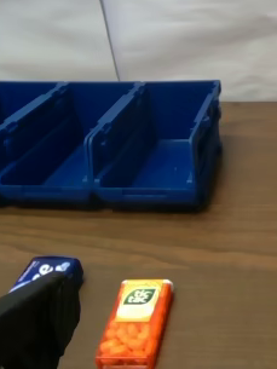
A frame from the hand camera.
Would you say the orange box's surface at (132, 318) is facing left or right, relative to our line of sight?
Left
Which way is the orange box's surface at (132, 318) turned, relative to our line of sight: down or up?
Up
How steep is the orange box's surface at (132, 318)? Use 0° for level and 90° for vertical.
0°
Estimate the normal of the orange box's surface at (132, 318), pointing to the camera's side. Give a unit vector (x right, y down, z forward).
(-0.18, -0.82, -0.54)
